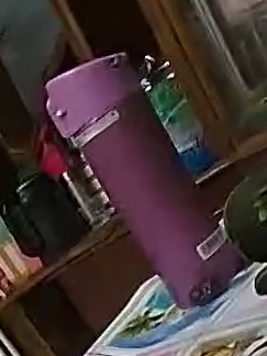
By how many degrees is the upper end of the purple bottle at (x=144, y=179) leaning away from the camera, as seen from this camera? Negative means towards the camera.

-3

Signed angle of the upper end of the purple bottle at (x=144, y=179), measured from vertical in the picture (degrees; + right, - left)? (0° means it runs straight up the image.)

-31

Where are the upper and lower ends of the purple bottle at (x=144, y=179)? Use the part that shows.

(x=76, y=63) and (x=218, y=295)

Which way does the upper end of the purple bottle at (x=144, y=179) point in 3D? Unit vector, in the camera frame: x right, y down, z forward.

(-0.56, -0.83, -0.04)

